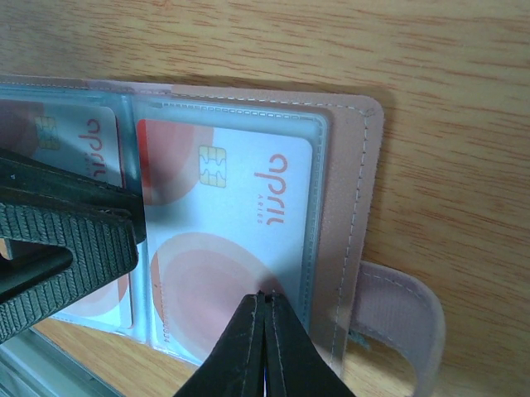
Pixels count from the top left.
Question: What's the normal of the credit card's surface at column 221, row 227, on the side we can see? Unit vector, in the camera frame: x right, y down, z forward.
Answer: x=-0.38, y=0.28, z=-0.88

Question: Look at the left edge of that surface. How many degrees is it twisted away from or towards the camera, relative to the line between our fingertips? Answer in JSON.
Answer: {"direction": "away", "degrees": 22}

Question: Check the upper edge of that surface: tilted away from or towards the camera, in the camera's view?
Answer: towards

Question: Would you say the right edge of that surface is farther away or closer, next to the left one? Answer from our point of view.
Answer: closer

